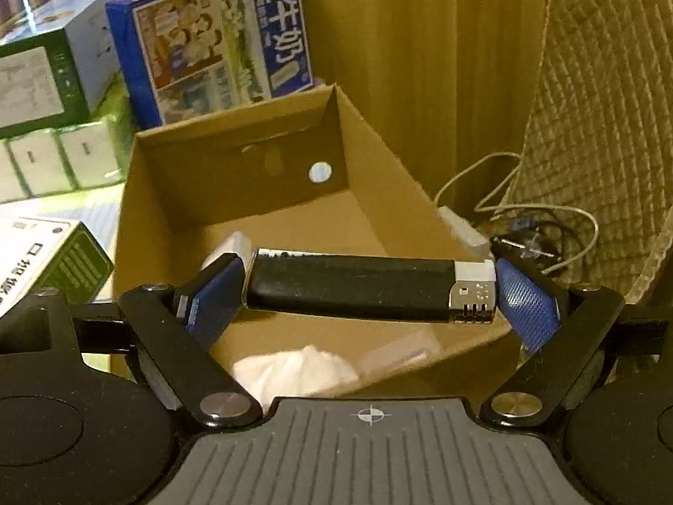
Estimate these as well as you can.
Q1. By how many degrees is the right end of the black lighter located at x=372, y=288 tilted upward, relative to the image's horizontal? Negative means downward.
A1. -4

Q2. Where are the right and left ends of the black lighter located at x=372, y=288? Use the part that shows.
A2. x=499, y=294 and x=246, y=275

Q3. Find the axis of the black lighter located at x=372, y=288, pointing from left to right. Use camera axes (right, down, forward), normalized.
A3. [0.99, 0.09, -0.09]

